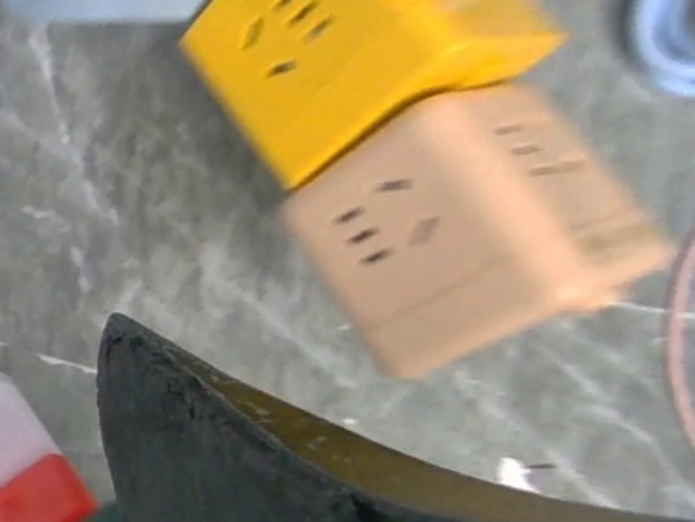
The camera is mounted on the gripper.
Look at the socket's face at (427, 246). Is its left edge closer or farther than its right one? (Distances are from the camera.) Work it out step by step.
Normal (right, down, forward): x=-0.47, y=0.18, z=-0.86
Result: farther
